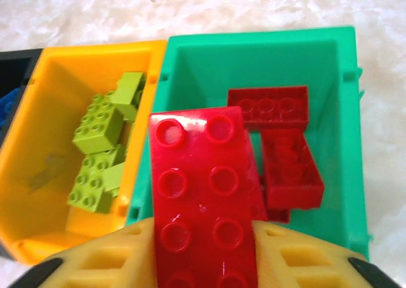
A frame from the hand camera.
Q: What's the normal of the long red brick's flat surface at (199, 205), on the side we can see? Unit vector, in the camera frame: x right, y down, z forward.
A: x=-0.04, y=-0.04, z=-1.00
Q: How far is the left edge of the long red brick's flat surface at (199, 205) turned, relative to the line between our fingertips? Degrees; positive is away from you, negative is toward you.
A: 2
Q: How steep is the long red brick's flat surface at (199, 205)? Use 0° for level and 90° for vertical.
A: 21°
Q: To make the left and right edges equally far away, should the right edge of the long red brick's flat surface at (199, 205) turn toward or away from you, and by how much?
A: Turn it away from me by 3°
